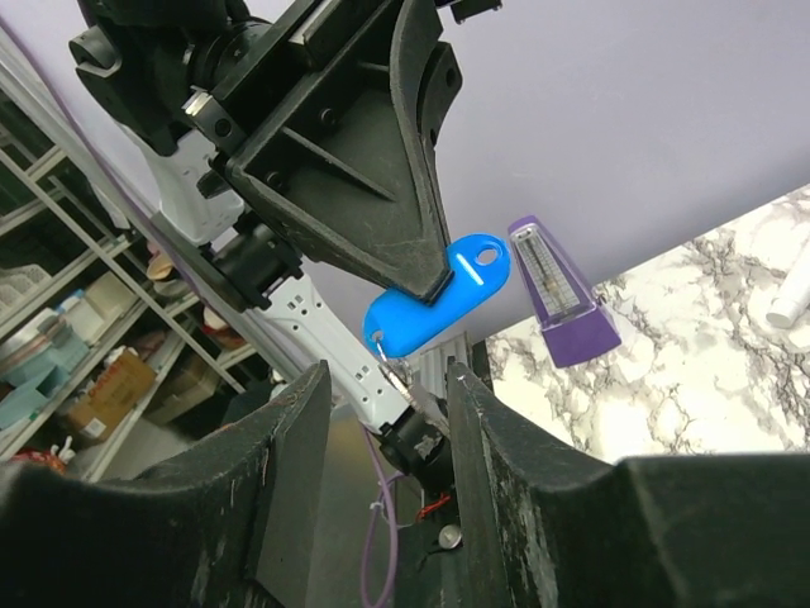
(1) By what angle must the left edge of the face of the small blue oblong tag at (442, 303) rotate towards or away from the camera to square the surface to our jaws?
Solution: Turn it 18° towards the camera
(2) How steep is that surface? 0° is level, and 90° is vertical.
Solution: 34°
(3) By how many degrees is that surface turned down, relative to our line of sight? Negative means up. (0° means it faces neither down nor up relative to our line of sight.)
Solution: -25
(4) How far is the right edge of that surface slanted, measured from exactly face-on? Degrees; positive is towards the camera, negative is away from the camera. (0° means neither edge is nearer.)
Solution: 16
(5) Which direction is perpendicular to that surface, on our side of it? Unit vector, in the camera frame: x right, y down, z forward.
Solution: x=-0.32, y=-0.41, z=-0.86
